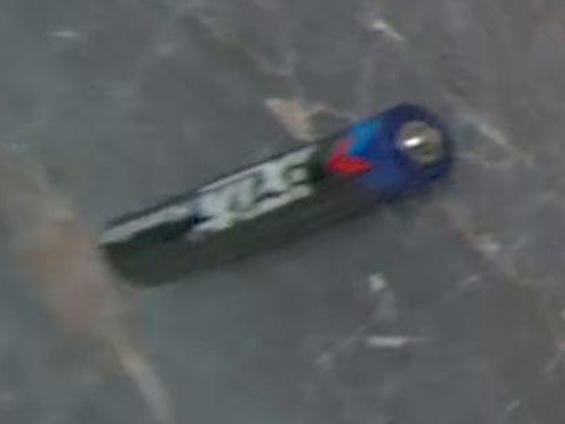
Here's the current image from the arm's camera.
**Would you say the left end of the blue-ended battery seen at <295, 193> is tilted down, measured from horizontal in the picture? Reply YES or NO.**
YES

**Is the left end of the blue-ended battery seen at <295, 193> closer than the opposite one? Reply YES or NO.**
NO

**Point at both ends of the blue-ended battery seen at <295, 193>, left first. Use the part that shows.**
<111, 265> and <448, 133>

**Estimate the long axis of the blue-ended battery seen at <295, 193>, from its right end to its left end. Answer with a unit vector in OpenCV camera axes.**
(-0.65, 0.30, 0.69)

